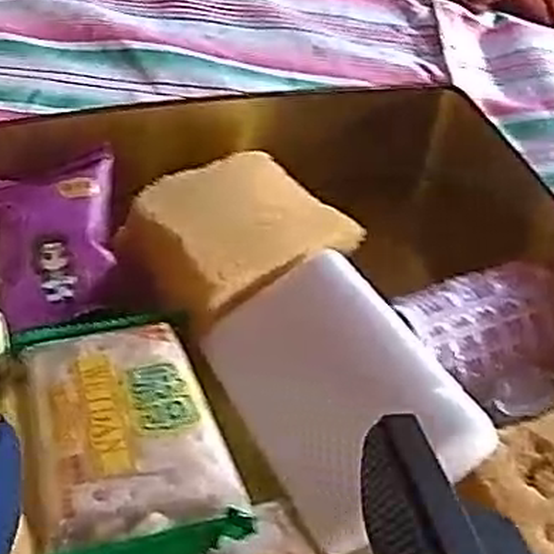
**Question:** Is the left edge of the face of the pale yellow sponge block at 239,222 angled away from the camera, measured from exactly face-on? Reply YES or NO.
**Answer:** NO

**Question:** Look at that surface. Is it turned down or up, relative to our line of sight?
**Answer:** up

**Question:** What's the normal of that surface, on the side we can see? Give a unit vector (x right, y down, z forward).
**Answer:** [0.19, -0.60, -0.78]

